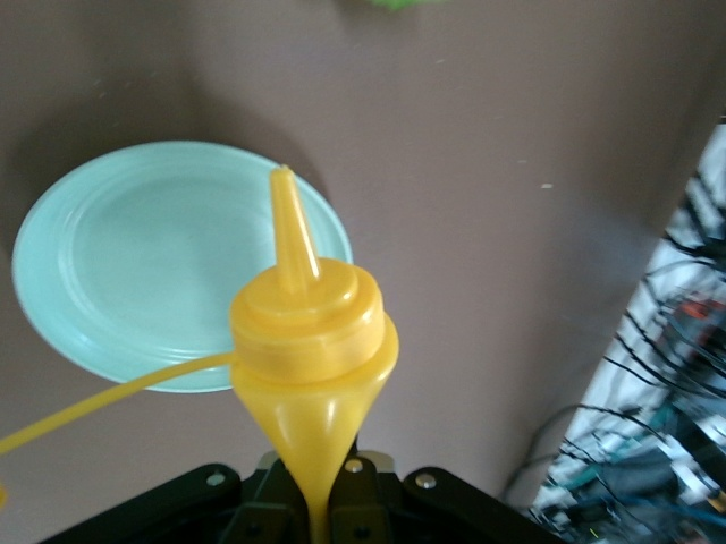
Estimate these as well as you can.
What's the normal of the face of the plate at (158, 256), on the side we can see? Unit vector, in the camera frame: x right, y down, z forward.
(0.28, 0.63, -0.72)
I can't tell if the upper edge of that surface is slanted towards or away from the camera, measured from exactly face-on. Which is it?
Towards.
